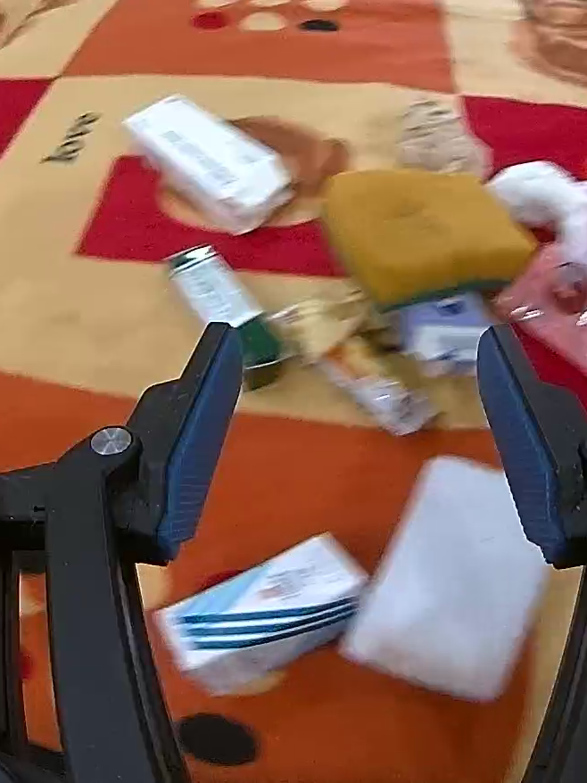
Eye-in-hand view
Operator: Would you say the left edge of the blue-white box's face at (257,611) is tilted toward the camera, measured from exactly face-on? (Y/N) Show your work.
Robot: Normal (right, down, forward): x=-0.14, y=-0.71, z=-0.69
Result: N
